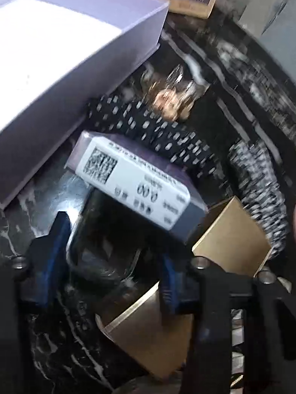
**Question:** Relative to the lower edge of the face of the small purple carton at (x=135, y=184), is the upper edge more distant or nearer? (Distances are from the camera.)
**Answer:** Nearer

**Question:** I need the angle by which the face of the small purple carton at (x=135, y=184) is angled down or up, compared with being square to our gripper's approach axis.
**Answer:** Up by 11 degrees

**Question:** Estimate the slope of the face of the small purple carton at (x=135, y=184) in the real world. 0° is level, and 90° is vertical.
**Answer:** 36 degrees

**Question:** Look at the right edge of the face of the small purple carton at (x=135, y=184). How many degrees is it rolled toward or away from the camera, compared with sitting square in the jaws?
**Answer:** Toward the camera by 12 degrees

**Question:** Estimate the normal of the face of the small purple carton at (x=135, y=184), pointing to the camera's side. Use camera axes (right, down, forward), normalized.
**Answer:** x=-0.02, y=0.23, z=-0.97

